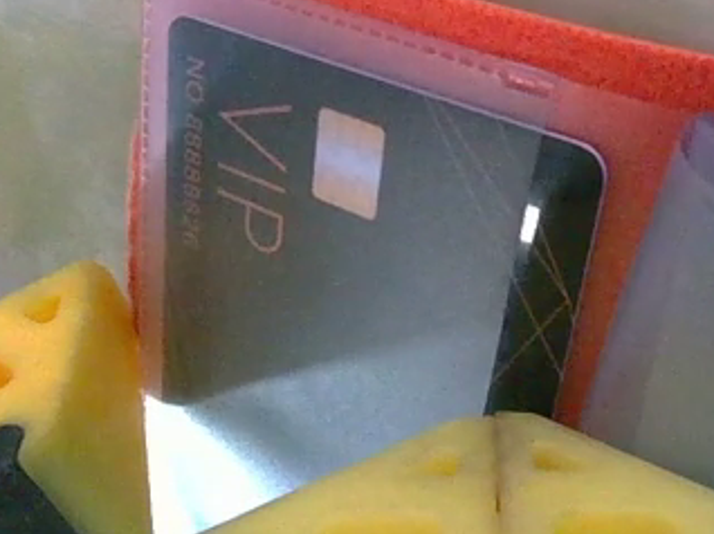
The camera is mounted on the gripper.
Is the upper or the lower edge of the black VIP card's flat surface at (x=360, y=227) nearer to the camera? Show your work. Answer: Normal (right, down, forward): x=-0.57, y=0.41, z=-0.71
Result: Upper
